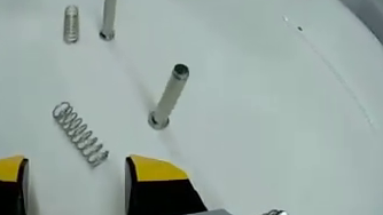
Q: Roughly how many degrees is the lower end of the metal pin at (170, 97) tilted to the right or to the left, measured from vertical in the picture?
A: to the left by 26 degrees
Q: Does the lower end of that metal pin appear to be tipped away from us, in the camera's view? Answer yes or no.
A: yes
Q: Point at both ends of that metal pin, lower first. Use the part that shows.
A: (153, 128) and (185, 65)
